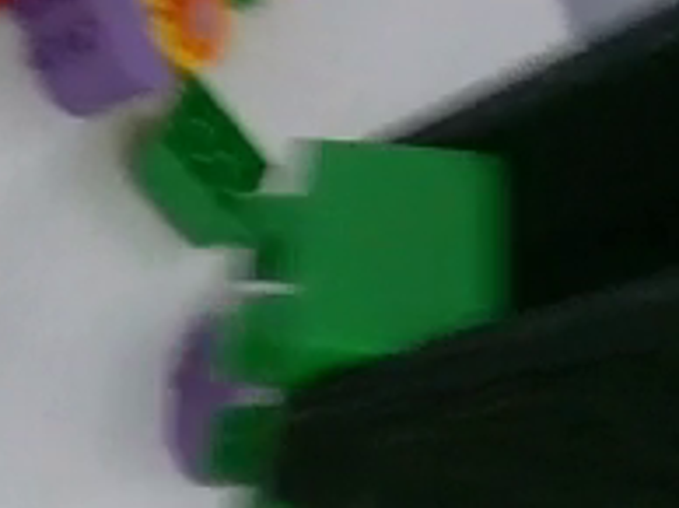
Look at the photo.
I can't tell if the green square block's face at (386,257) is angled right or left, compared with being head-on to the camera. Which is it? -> right
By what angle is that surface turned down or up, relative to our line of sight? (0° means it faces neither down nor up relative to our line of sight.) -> up by 47 degrees
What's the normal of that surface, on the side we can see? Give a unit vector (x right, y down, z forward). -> (0.19, -0.71, -0.67)
